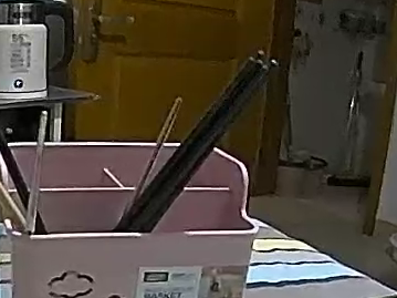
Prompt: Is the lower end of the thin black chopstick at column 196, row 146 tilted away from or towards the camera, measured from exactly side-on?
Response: away

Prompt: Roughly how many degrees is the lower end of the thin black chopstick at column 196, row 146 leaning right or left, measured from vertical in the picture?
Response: left by 38°

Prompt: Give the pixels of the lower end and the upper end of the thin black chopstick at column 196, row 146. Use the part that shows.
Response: column 126, row 239 and column 267, row 55

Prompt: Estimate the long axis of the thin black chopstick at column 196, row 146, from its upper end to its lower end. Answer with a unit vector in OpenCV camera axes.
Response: (-0.60, 0.79, 0.16)

